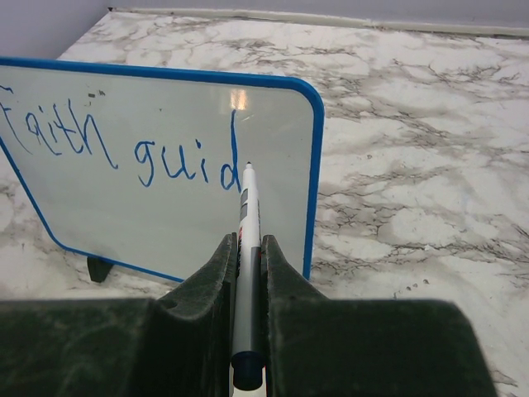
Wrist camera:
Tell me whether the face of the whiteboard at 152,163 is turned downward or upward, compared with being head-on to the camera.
down
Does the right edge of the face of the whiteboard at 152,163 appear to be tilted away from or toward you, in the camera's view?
toward
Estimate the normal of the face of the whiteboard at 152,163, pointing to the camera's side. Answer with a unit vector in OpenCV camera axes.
[-0.33, 0.54, -0.77]
